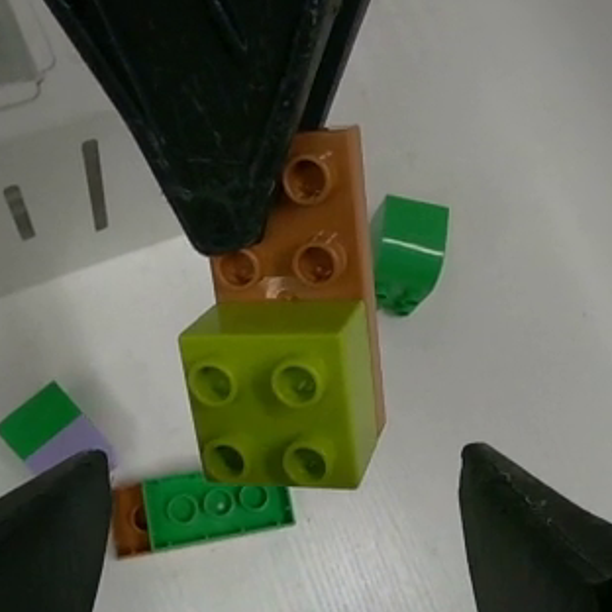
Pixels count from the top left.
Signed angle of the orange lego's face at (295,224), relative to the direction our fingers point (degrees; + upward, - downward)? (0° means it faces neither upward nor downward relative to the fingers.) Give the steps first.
Normal (right, down, forward): x=-0.12, y=0.23, z=-0.97
Fingers: x=0.00, y=-0.71, z=0.70
Result: 32
